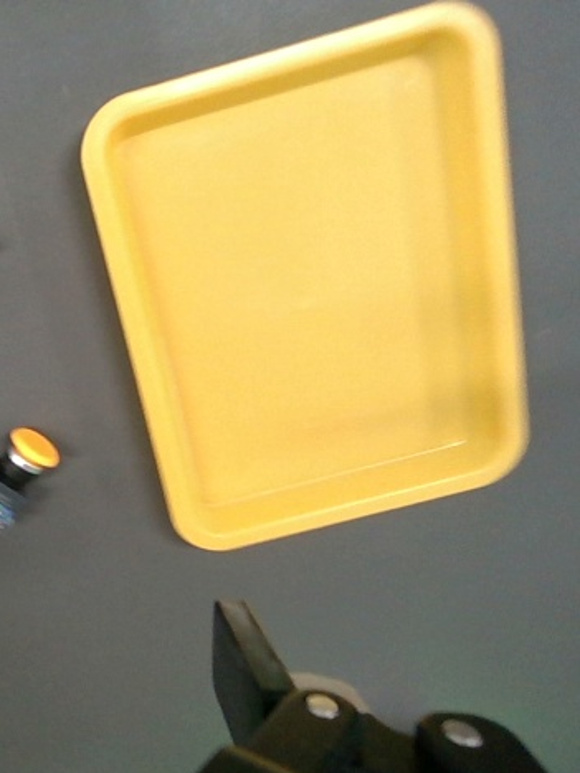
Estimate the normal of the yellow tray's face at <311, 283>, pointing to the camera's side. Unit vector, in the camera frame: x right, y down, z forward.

[0.33, 0.26, -0.91]

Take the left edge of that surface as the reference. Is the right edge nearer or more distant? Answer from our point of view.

more distant

